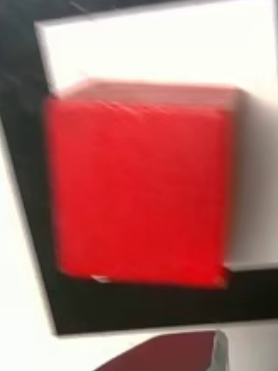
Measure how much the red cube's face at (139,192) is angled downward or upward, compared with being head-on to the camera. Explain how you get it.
Normal (right, down, forward): x=-0.22, y=0.23, z=-0.95
Result: Downward by 14 degrees
